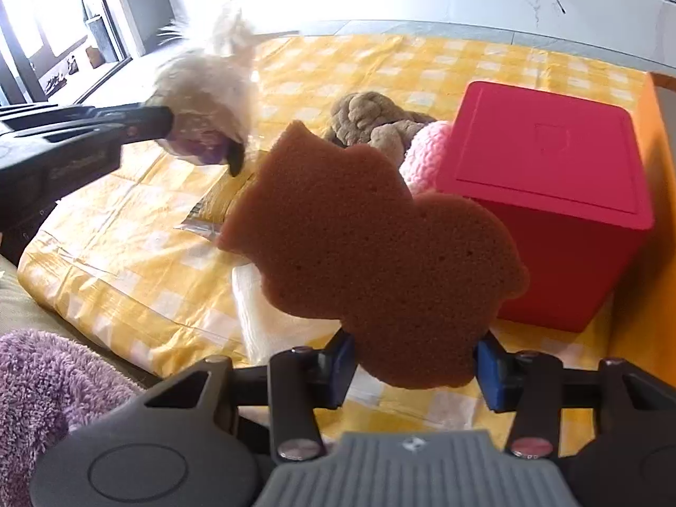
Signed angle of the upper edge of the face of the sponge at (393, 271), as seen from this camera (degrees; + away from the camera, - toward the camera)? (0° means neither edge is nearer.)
-4

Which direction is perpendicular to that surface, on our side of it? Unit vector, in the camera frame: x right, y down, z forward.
(-0.24, 0.03, -0.97)

